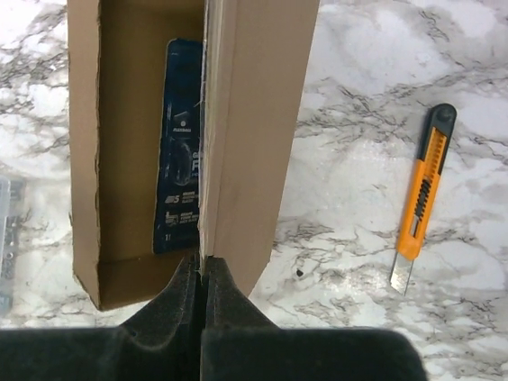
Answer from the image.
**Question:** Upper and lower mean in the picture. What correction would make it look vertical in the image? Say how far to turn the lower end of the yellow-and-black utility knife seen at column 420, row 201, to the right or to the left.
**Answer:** turn it right by 14 degrees

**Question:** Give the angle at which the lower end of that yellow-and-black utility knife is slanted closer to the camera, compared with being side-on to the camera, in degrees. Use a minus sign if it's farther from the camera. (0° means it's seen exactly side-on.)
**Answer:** -6

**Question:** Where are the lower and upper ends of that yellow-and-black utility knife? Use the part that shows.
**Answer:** column 397, row 292 and column 444, row 103

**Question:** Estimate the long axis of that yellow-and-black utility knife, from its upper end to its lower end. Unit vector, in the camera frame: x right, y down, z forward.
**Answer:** (-0.14, 0.98, 0.14)

